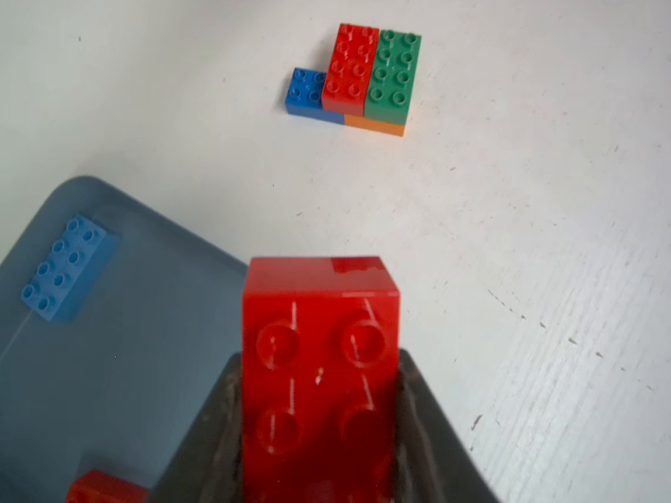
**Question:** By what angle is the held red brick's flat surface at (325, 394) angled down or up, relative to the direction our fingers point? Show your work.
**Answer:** Normal (right, down, forward): [0.10, 0.26, -0.96]
Fingers: [-0.03, -0.65, 0.76]
Result: Up by 25°

